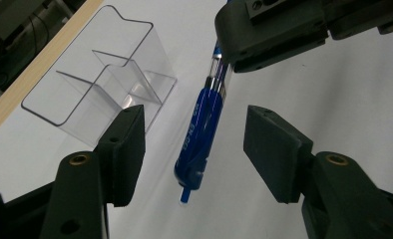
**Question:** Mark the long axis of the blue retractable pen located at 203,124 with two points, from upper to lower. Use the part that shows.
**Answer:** 226,45 and 180,202

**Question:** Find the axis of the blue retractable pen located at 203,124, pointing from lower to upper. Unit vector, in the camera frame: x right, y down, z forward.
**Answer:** [0.28, -0.96, -0.06]

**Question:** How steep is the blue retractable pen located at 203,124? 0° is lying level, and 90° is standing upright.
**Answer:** 25 degrees

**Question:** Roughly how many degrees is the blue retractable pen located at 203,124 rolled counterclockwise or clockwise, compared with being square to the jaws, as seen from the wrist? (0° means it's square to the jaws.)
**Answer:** CW by 16 degrees

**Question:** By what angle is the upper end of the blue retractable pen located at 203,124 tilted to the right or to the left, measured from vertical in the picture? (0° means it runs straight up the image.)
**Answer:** Right by 16 degrees

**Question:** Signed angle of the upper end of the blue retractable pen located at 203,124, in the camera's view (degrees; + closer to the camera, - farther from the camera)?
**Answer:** 4

